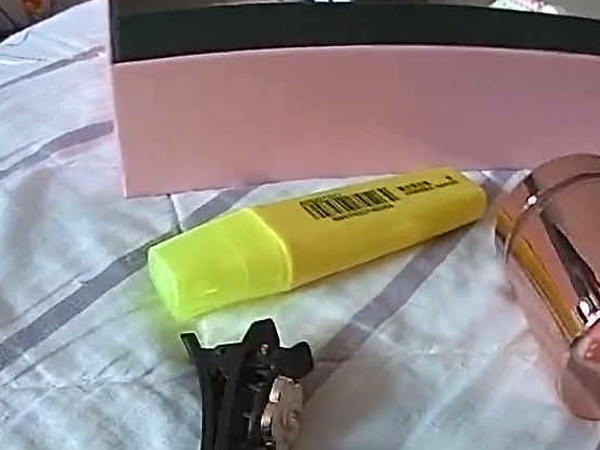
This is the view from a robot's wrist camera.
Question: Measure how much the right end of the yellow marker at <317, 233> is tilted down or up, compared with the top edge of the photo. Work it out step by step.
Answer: Ends: right <482, 186>; left <153, 285>
Result: 17 degrees up

